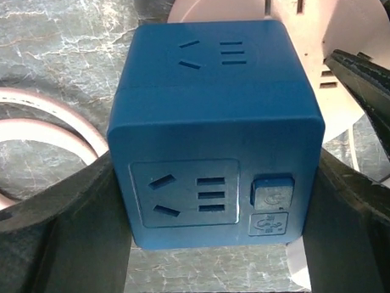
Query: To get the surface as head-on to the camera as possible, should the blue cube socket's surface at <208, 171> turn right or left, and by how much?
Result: Turn it left by 3°
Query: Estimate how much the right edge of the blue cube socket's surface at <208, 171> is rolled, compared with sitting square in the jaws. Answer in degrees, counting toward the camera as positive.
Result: -4
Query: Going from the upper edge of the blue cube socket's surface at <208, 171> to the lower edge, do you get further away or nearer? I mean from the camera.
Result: Further away
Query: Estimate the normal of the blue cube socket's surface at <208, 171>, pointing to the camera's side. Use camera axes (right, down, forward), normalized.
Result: [0.01, 0.68, -0.73]
